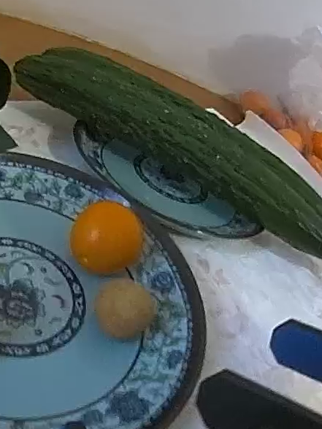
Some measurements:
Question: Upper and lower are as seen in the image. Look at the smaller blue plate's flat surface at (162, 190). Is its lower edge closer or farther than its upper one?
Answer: Closer.

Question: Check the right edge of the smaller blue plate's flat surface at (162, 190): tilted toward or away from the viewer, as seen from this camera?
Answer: Away.

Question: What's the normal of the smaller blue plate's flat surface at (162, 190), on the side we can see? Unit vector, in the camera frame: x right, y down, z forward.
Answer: [0.40, -0.75, -0.53]

